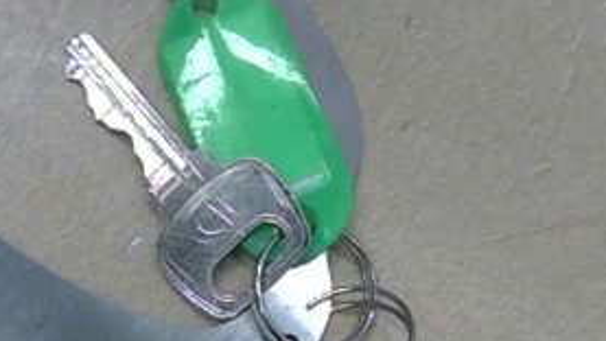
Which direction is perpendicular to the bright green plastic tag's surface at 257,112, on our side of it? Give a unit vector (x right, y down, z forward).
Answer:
(0.11, -0.34, -0.94)
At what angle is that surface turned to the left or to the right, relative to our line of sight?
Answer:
4° right.
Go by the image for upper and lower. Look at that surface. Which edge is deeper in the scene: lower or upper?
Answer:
Upper.
